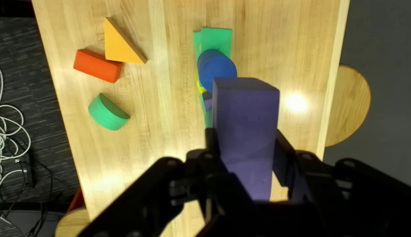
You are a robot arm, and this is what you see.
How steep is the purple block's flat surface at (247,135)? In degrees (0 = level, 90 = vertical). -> 12 deg
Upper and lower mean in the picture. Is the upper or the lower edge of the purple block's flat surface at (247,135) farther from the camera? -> Lower
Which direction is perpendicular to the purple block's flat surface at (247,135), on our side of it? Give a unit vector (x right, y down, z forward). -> x=0.06, y=0.17, z=-0.98
